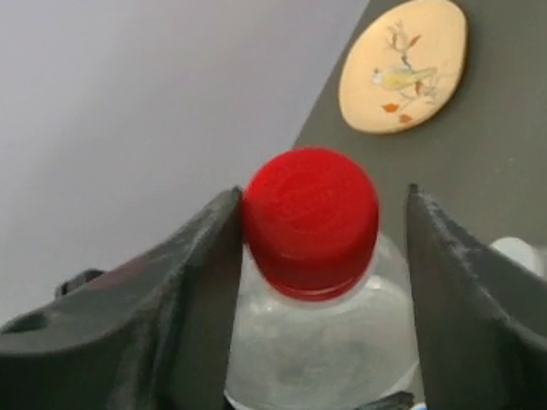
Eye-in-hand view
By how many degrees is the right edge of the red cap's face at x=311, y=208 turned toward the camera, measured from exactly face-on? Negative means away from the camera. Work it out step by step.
Normal (right, down, forward): (-0.12, -0.46, -0.88)
Result: 4
